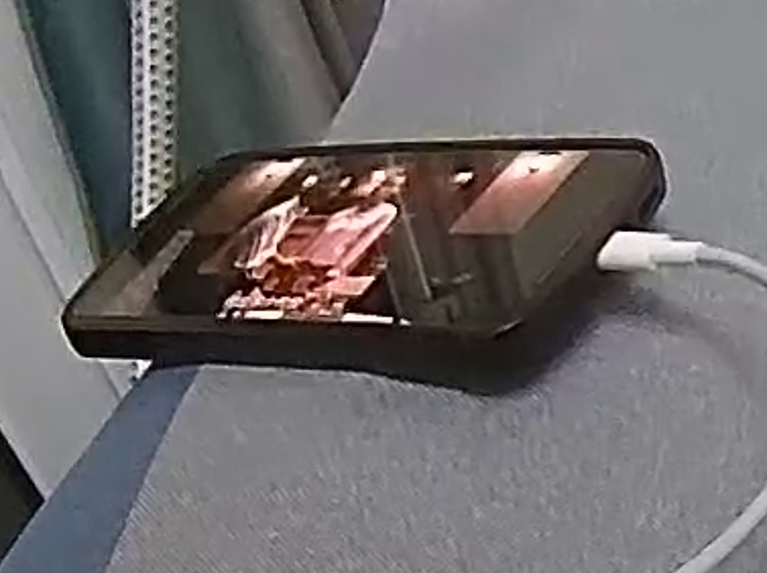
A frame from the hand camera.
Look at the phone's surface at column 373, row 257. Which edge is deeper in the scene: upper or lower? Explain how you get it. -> Normal (right, down, forward): (-0.35, -0.80, -0.48)
Result: upper
